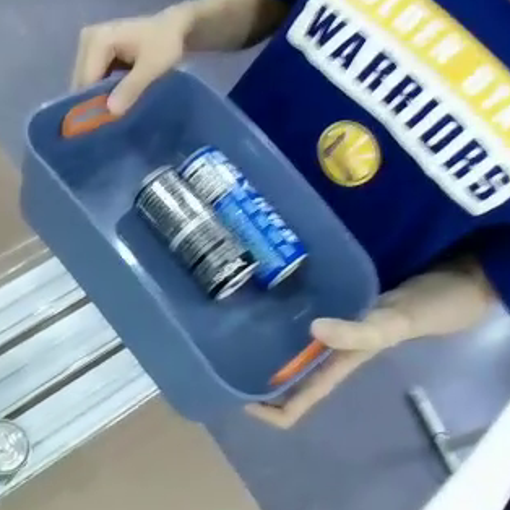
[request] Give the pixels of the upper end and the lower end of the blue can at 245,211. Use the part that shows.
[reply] 193,154 and 295,271
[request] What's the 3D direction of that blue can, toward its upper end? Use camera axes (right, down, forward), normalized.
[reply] x=-0.64, y=-0.76, z=0.13
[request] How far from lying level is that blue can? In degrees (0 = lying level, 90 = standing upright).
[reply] 2 degrees
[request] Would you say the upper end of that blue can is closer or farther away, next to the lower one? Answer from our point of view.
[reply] farther away
